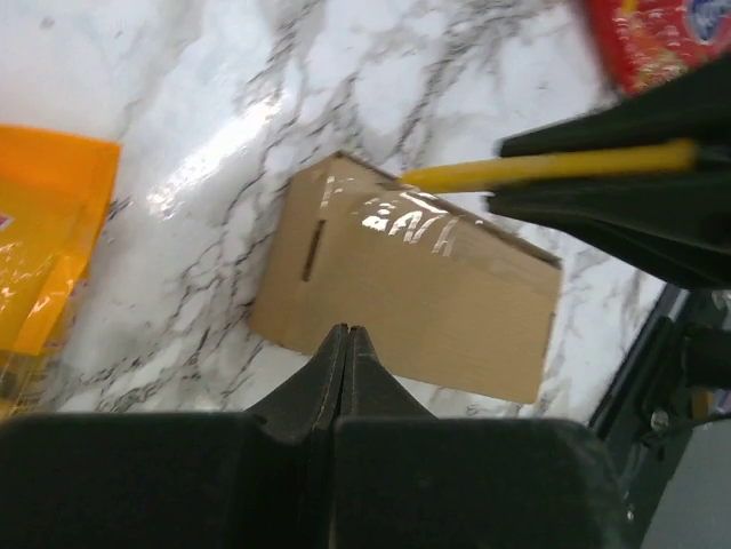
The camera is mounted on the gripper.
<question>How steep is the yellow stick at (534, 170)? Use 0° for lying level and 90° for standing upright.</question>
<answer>79°</answer>
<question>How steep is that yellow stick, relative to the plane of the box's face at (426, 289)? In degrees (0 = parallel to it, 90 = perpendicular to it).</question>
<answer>79°</answer>
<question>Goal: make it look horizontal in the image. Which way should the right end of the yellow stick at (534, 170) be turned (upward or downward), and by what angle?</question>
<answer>Turn it 6° down</answer>
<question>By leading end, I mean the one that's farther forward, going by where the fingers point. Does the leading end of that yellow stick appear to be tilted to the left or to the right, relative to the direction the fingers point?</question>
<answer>Left</answer>
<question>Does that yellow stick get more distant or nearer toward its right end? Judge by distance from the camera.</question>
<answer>Nearer</answer>
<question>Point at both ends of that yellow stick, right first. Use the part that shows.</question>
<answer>(697, 152) and (401, 184)</answer>
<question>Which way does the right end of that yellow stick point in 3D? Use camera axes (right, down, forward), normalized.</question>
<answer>[0.65, 0.07, -0.76]</answer>
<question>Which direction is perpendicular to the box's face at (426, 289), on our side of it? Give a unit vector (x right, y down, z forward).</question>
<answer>[0.49, 0.07, -0.87]</answer>
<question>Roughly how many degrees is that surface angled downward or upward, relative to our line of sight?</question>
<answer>7° down</answer>
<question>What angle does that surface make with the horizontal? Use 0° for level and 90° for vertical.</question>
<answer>4°</answer>
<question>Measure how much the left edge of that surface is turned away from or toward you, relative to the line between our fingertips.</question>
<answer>30° toward</answer>
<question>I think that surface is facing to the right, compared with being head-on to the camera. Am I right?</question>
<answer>Yep</answer>
